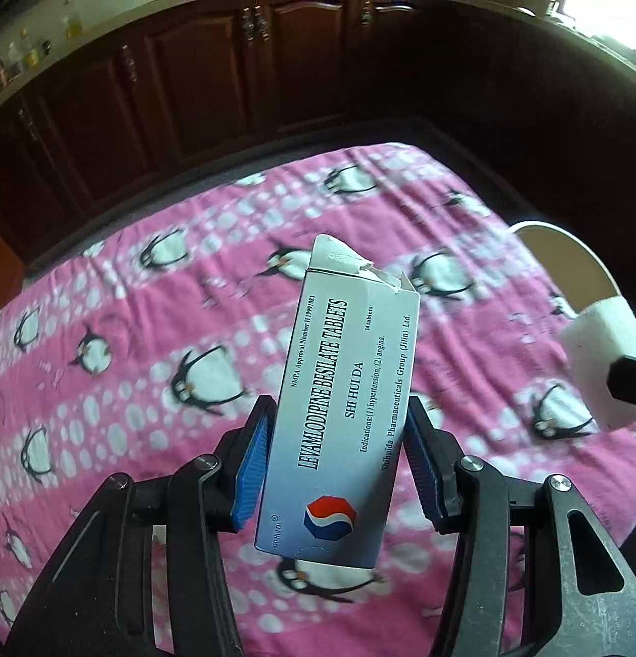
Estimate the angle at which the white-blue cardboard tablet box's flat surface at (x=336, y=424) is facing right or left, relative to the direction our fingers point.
right by 4°

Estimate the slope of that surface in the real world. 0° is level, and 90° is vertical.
12°

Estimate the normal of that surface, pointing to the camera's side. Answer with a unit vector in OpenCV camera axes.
x=0.01, y=-0.25, z=-0.97

